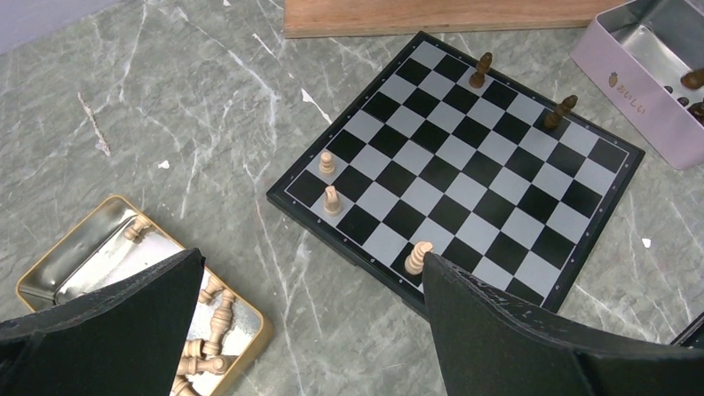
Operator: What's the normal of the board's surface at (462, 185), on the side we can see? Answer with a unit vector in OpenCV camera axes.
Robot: [0.05, -0.42, -0.91]
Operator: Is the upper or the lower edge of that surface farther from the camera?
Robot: Upper
